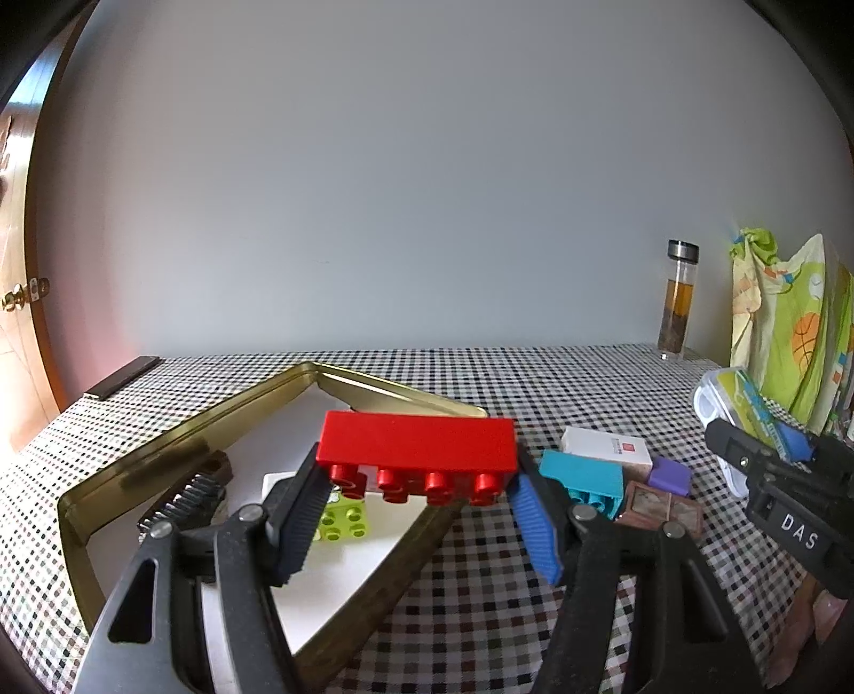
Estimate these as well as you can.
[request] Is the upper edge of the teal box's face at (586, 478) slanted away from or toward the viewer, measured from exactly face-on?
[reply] away
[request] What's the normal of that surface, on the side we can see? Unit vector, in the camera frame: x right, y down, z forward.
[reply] [0.02, -0.94, -0.34]
